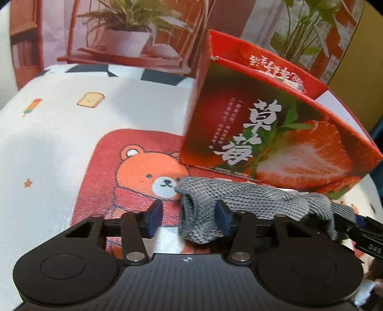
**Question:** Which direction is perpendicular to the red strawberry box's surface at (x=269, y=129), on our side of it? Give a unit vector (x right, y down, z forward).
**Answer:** [-0.10, 0.71, -0.69]

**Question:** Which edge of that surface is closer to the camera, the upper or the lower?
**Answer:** Upper

